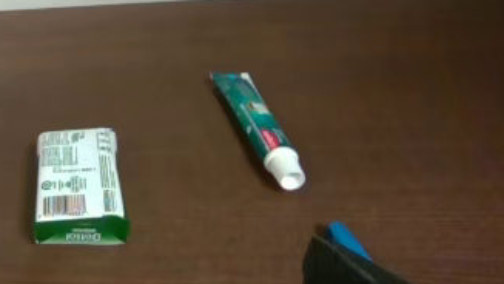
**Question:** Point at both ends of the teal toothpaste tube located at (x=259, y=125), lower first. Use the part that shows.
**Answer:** (x=298, y=187) and (x=222, y=67)

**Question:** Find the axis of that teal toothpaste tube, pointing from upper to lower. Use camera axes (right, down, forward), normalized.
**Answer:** [0.31, 0.58, -0.75]

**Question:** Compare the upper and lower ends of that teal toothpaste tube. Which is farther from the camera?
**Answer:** upper

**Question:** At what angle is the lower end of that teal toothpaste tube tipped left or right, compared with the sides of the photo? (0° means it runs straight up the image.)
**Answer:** right by 32°

